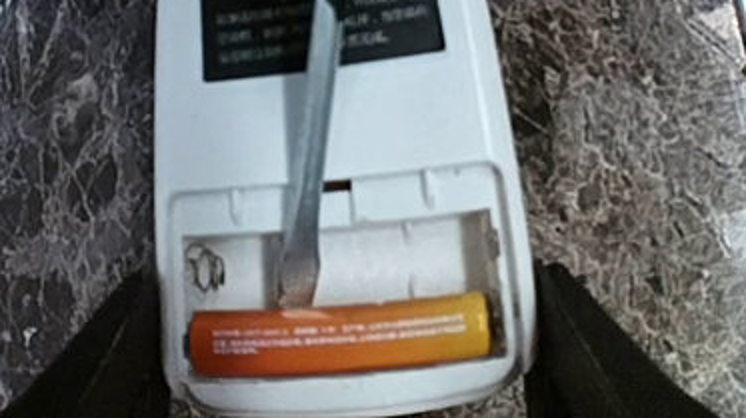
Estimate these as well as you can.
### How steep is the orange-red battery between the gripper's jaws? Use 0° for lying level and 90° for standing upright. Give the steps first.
Ends: right (x=491, y=324); left (x=188, y=346)
Axis, left to right (right, down, forward): (1.00, -0.10, -0.02)
Up: (-0.19, -0.07, -0.98)
Result: 9 degrees

